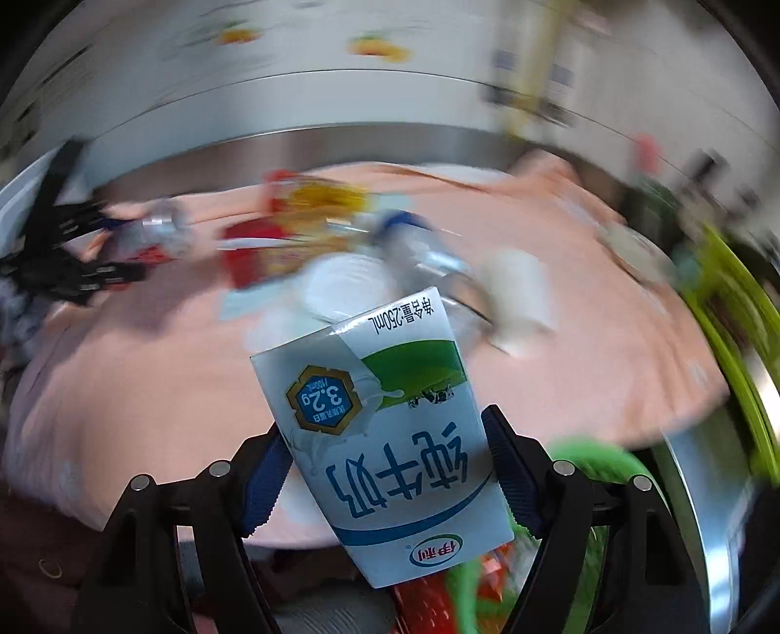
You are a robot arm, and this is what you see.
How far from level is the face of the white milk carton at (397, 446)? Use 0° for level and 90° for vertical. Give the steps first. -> Normal (right, down, forward): x=0.08, y=-0.08, z=-0.99
Up: x=0.06, y=-0.68, z=-0.73
Result: 38 deg
